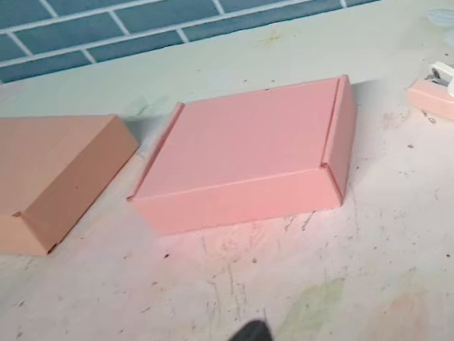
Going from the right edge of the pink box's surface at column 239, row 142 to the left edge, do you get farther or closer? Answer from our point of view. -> Farther.
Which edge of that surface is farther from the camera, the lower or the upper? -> Upper.
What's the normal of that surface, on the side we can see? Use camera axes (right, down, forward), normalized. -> x=-0.45, y=-0.65, z=-0.62
